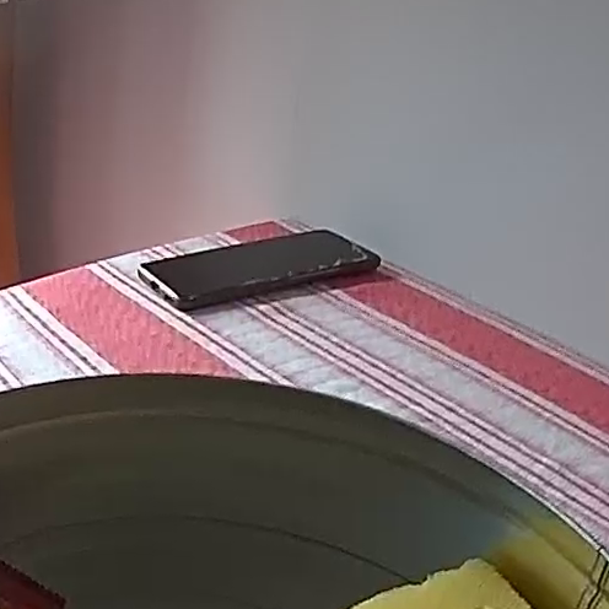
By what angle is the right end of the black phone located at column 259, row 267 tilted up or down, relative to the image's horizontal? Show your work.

Ends: right column 378, row 246; left column 142, row 292
Result: 11° up.

